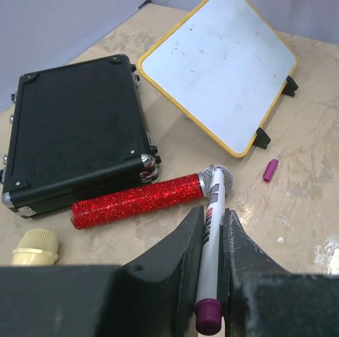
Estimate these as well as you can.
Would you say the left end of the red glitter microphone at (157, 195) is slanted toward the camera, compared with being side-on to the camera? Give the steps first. Ends: left (71, 221); right (231, 173)
Axis, right to left (right, down, forward): (-0.95, 0.29, 0.11)
Result: No.
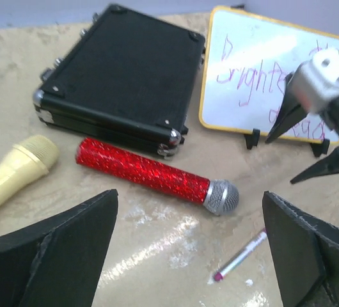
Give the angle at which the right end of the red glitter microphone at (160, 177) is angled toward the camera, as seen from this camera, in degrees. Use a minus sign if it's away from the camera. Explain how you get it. Ends: right (237, 205); left (78, 147)
Axis, left to right (right, down, forward): (0.93, 0.34, -0.09)
Result: 6
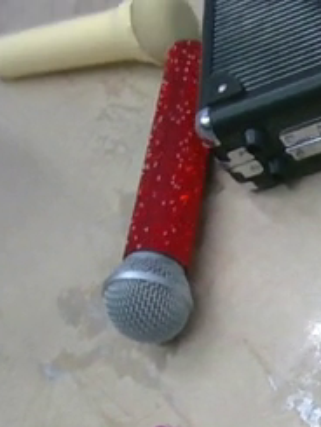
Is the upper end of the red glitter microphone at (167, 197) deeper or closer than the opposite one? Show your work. Ends: upper (192, 39); lower (145, 342)
Axis, lower to upper (right, down, forward): (0.15, -0.76, 0.63)
Result: Deeper.
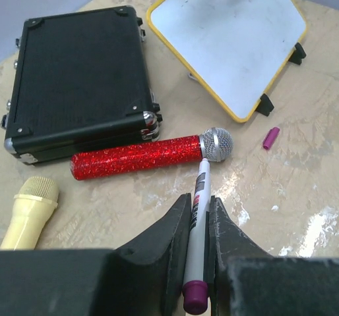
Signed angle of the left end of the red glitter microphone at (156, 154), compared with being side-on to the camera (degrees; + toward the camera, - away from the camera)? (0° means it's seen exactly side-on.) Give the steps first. Ends: left (70, 168); right (232, 142)
Axis, right to left (right, down, forward): (-0.98, 0.16, 0.13)
Result: -11
